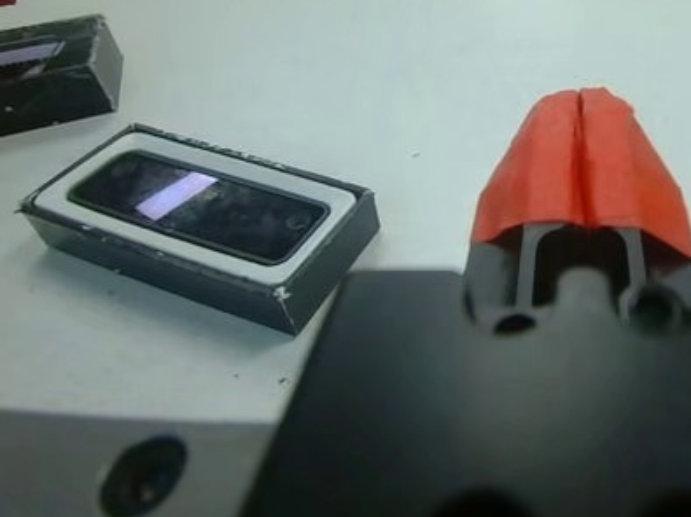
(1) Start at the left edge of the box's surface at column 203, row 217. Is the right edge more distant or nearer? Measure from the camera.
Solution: nearer
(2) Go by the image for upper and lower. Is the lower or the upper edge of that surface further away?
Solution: upper
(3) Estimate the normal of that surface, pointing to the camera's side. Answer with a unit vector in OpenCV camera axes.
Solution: [-0.22, -0.62, -0.75]
